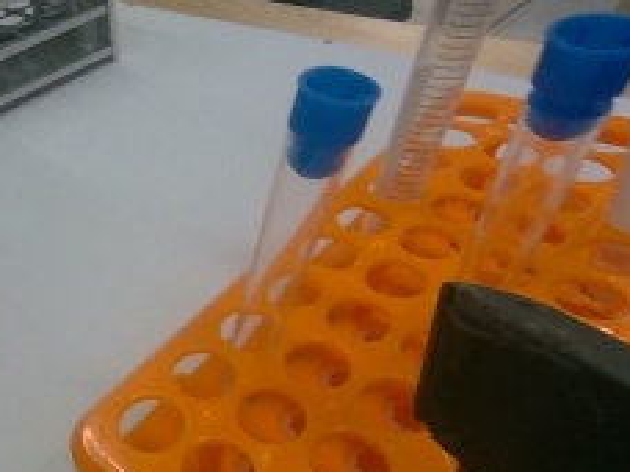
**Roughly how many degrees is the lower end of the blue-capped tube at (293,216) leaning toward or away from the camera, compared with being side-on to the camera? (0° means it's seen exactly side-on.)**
41 degrees away from the camera

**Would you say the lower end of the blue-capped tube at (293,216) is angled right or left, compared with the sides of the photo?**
left

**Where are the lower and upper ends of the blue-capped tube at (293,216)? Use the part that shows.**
(246,350) and (344,68)

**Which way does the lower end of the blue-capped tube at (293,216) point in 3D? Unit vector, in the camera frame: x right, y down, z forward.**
x=-0.26, y=0.72, z=0.64

